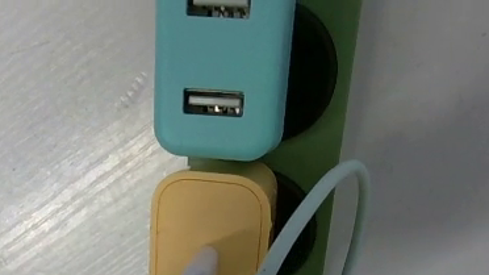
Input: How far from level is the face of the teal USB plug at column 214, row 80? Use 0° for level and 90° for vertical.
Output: 3°
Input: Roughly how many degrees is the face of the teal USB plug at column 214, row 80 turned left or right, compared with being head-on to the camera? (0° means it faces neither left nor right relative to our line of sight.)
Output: Left by 5°
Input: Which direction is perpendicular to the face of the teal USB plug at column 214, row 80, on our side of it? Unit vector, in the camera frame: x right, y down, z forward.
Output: (-0.03, 0.02, -1.00)
